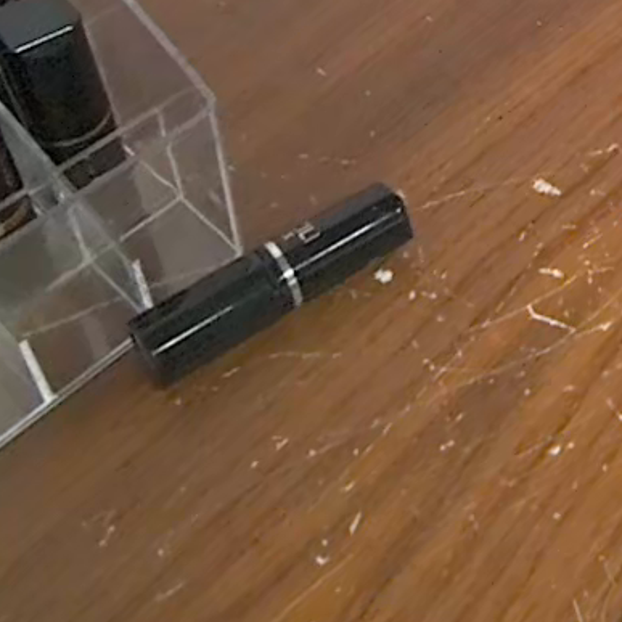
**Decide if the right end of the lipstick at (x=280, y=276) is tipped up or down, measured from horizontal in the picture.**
Up

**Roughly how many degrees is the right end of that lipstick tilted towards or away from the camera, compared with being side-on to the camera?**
Away by 8°

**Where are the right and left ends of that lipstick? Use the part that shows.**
(x=403, y=202) and (x=142, y=359)

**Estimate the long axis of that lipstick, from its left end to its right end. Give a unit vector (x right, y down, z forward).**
x=0.86, y=-0.49, z=0.15

